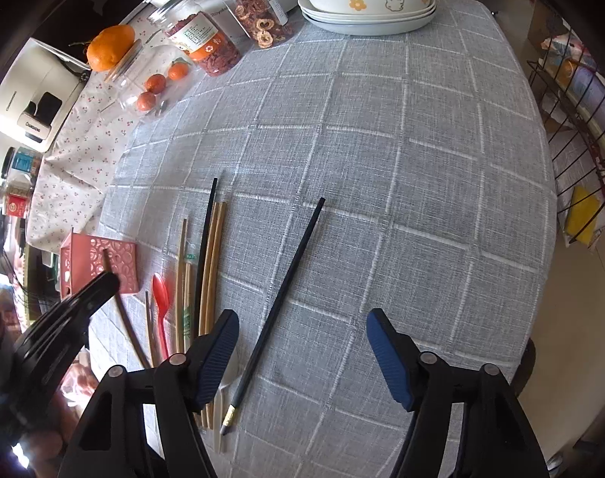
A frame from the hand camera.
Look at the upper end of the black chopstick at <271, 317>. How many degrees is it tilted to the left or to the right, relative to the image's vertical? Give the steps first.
Ends: upper <323, 197>; lower <222, 434>
Result: Right by 23 degrees

